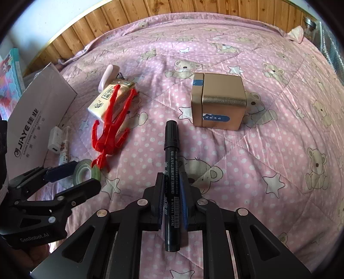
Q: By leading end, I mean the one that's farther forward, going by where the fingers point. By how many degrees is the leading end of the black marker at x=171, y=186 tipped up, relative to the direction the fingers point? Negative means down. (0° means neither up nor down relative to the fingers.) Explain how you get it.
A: Ends: upper x=171, y=120; lower x=172, y=251
Axis, lower to upper (right, down, forward): [-0.01, -0.86, 0.51]
Fingers: [-0.02, -0.24, 0.97]
Result: 46
